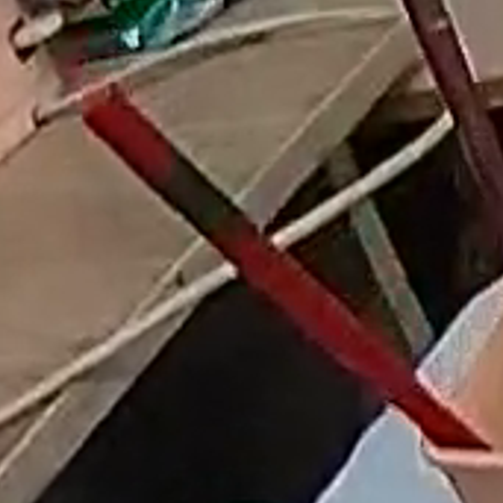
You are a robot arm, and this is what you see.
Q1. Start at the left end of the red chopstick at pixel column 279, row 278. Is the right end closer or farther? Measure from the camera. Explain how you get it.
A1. Ends: right column 476, row 456; left column 88, row 94
Axis, left to right (right, down, forward): [0.65, 0.59, 0.48]
Result: farther

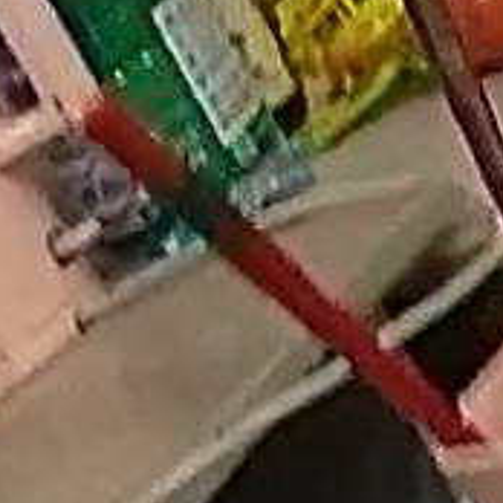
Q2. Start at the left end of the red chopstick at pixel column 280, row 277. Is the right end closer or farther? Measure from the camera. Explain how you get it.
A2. Ends: right column 479, row 450; left column 85, row 104
Axis, left to right (right, down, forward): [0.71, 0.62, 0.33]
Result: farther

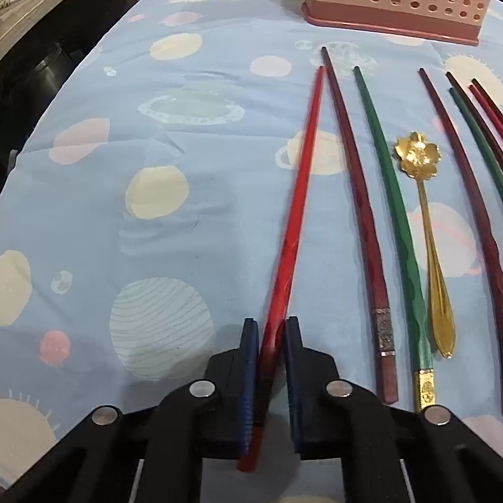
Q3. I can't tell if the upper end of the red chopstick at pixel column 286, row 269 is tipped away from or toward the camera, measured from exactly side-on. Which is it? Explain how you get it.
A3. Ends: upper column 320, row 65; lower column 245, row 471
Axis, lower to upper (right, down, forward): [0.21, -0.90, 0.38]
Result: away from the camera

